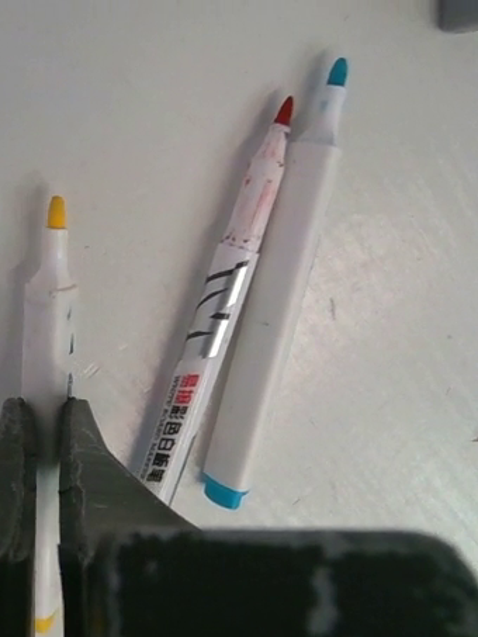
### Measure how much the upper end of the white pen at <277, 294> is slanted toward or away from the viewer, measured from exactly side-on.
toward the viewer by 4°

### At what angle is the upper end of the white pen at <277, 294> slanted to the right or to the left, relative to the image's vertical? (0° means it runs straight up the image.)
to the right by 15°

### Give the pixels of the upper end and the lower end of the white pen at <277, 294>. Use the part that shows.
<341, 59> and <218, 505>

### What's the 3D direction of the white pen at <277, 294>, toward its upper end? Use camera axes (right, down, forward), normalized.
[0.24, -0.96, -0.12]

